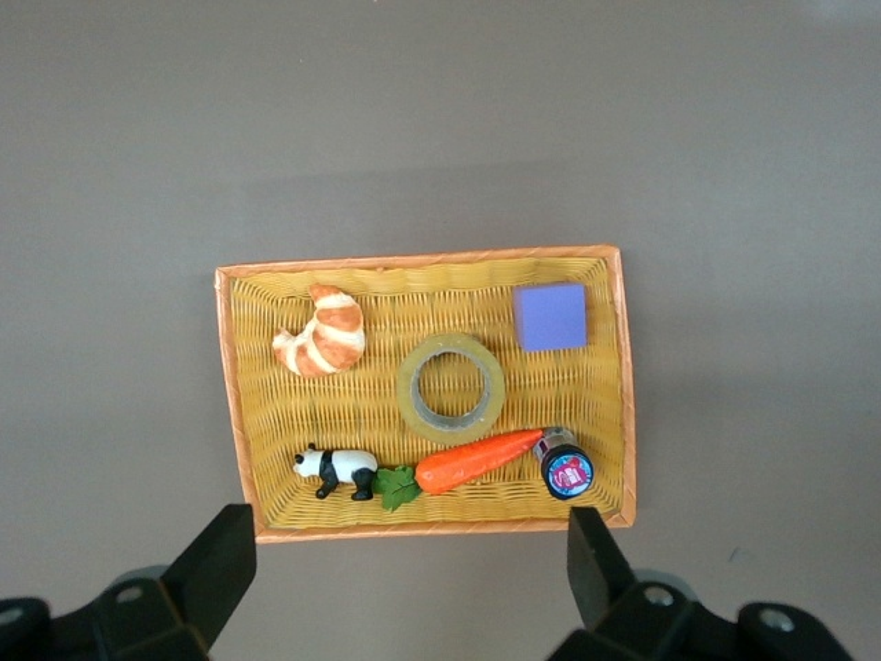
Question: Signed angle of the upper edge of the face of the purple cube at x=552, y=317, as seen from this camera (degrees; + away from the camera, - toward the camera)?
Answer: -5

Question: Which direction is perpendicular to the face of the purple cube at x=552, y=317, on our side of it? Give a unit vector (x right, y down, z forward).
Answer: (-0.03, 0.11, -0.99)

